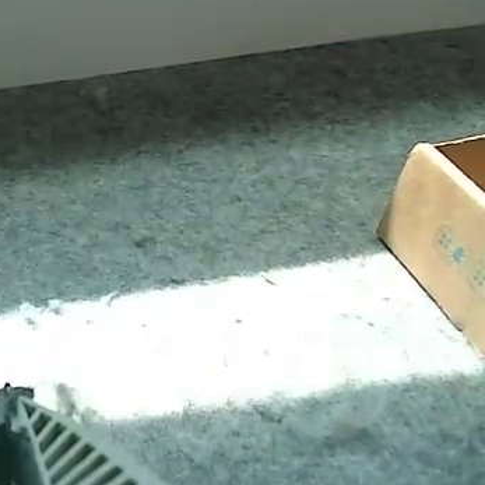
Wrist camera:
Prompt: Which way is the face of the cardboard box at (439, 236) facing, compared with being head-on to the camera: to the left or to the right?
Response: left

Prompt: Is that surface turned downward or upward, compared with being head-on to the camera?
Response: down

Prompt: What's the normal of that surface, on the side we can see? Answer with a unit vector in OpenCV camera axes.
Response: x=-0.91, y=0.16, z=-0.39

